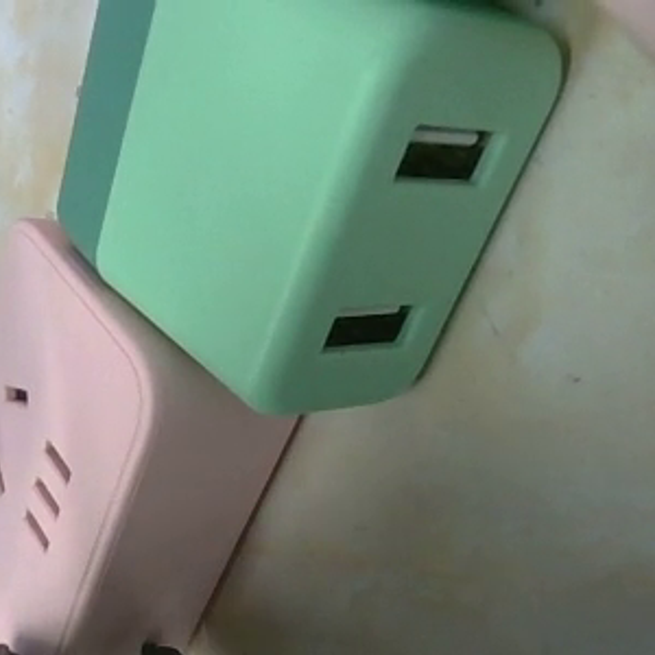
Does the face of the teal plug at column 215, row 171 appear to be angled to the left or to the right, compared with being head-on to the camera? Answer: Left
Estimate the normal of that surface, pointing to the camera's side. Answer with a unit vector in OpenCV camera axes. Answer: x=-0.67, y=0.05, z=-0.74
